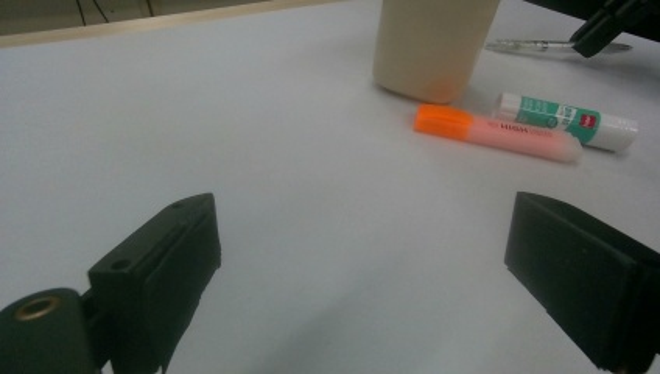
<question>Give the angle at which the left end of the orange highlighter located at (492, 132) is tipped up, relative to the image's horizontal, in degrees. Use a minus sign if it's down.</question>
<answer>12</answer>
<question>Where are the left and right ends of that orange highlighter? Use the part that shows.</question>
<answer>(416, 117) and (582, 151)</answer>
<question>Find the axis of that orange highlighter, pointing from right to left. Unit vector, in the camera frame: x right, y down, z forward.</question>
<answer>(-0.96, -0.23, 0.15)</answer>
